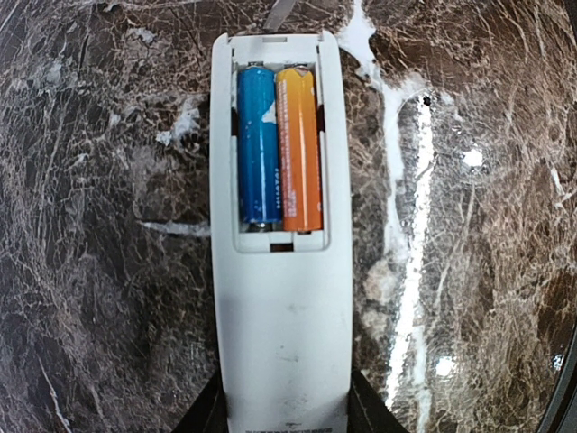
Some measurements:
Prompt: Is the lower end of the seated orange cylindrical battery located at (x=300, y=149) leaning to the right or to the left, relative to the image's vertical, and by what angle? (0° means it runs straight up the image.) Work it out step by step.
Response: Ends: lower (x=305, y=231); upper (x=293, y=67)
Result: to the right by 4°

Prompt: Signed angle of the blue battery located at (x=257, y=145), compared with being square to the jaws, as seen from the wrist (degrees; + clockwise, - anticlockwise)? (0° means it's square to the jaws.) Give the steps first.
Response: Ends: upper (x=255, y=66); lower (x=261, y=224)
Axis, lower to upper (right, down, forward): [-0.05, -1.00, 0.00]
Fingers: [-0.02, -0.40, 0.92]
Result: -2

